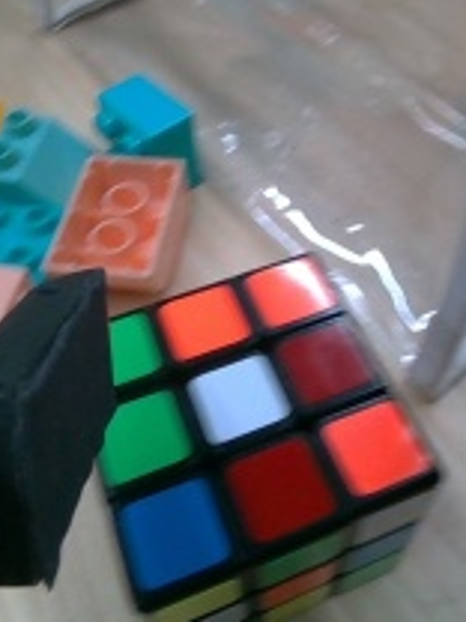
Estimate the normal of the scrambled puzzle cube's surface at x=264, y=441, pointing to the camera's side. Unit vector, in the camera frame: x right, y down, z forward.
(-0.06, -0.56, -0.83)
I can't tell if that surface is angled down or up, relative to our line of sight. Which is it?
Up.
